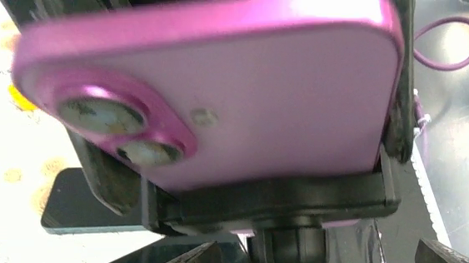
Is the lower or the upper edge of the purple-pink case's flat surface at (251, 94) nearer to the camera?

Upper.

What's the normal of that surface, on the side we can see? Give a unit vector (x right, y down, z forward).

x=0.01, y=0.86, z=-0.51

